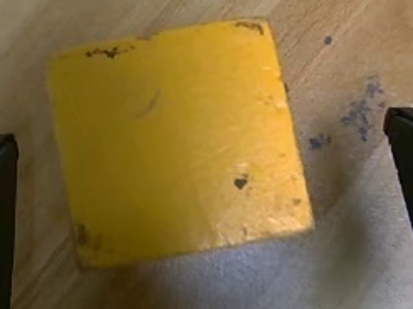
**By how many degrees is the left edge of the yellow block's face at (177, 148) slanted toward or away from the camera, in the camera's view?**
toward by 5°

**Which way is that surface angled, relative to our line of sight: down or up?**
up

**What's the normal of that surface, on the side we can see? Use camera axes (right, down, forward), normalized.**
(0.12, -0.14, -0.98)

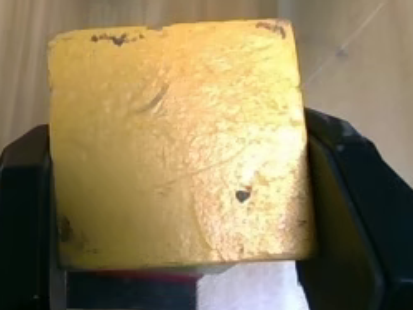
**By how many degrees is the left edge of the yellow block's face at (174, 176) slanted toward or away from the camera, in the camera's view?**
toward by 2°

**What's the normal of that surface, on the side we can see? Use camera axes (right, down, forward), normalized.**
(0.09, 0.04, -1.00)

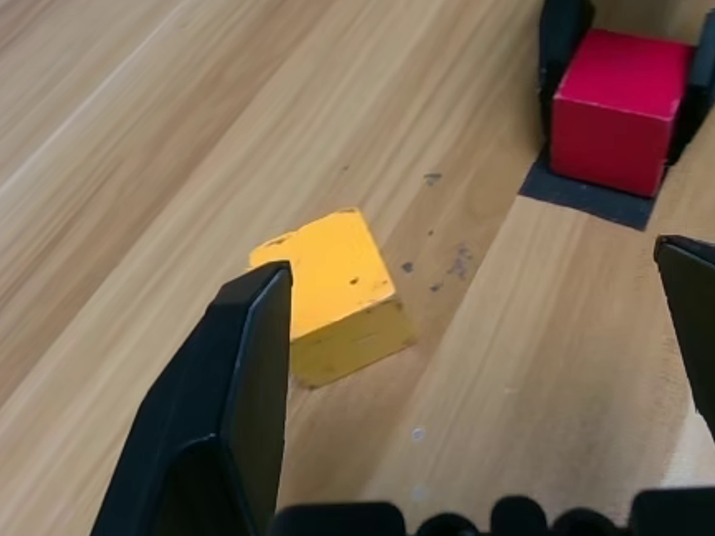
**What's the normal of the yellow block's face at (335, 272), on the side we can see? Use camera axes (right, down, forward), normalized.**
(-0.19, -0.51, -0.84)

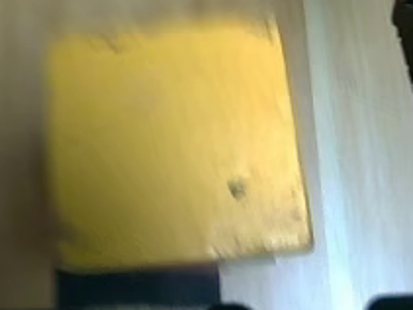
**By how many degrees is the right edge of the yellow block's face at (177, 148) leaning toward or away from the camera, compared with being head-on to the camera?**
away by 3°

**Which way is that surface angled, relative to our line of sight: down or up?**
up

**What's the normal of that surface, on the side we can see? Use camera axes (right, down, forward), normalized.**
(0.08, -0.14, -0.99)

